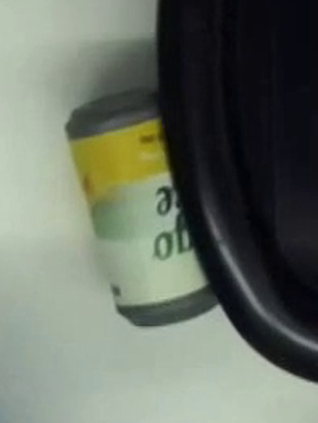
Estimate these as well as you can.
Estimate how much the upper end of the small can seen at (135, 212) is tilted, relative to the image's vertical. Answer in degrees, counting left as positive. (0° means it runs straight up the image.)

15

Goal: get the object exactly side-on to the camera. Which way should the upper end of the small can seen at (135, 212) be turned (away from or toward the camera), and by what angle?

Turn it 11 degrees away from the camera

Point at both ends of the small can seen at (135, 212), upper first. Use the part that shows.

(105, 97) and (165, 325)

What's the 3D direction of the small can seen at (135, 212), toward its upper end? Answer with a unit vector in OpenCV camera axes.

x=-0.25, y=-0.95, z=-0.19

